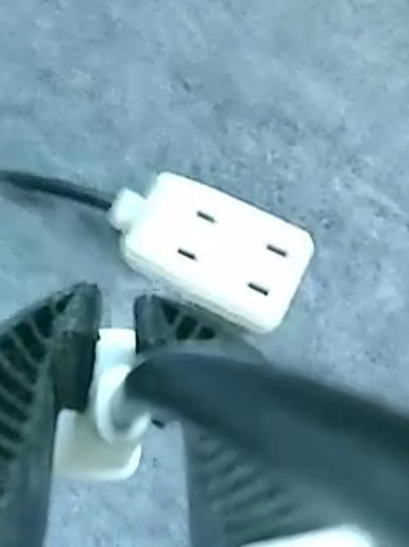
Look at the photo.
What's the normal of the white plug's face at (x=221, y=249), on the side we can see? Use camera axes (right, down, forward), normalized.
x=0.05, y=-0.20, z=-0.98

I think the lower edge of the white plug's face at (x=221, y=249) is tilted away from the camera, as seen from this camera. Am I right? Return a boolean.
false

